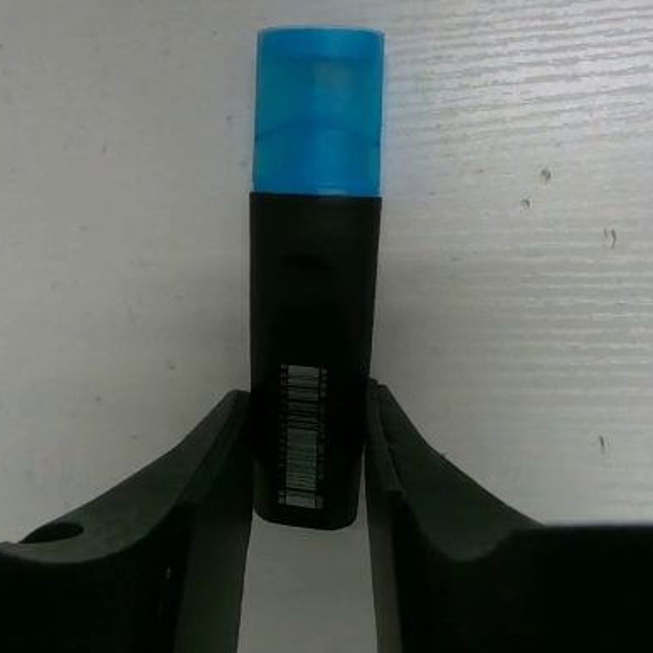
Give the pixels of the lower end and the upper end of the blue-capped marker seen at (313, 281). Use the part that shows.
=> (303, 527) and (323, 27)
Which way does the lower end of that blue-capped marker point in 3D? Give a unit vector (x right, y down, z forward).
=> (-0.04, 0.98, 0.18)
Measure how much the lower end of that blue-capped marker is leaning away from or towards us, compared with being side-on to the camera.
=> 8 deg away from us
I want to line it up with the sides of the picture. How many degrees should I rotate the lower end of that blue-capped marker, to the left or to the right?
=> turn it 2 deg to the right
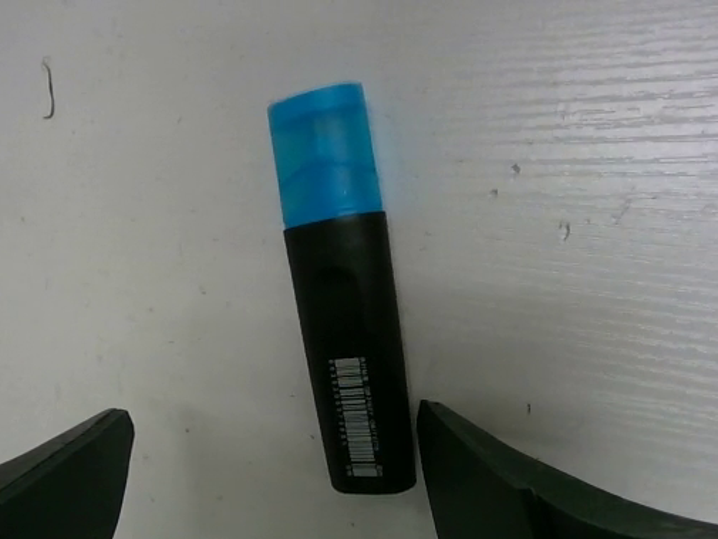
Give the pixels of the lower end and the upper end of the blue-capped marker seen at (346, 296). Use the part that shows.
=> (380, 494) and (311, 90)
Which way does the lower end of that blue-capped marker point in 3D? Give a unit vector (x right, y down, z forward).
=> (0.17, 0.99, 0.01)
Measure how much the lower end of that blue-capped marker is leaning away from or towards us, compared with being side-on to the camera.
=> 4 deg away from us
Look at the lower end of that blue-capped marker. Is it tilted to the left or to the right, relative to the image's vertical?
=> to the right
